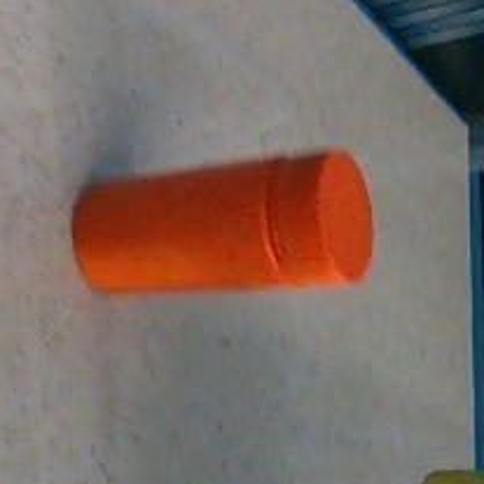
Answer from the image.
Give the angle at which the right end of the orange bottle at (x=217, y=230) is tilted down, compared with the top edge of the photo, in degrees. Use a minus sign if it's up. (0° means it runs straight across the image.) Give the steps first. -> Ends: right (x=372, y=213); left (x=74, y=246)
Result: -6
